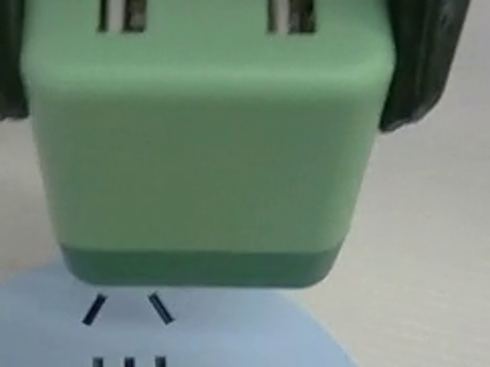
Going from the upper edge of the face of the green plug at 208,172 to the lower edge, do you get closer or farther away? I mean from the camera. farther away
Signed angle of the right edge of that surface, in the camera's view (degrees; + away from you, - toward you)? 0
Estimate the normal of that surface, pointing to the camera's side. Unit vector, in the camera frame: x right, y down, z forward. [0.02, 0.75, -0.66]
